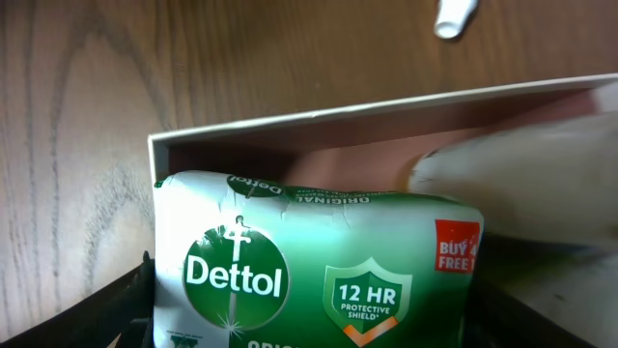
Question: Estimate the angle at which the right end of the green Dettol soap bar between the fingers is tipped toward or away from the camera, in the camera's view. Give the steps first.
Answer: Ends: right (487, 277); left (139, 265)
Axis, left to right (right, down, forward): (1.00, 0.02, -0.04)
Result: 2 deg toward

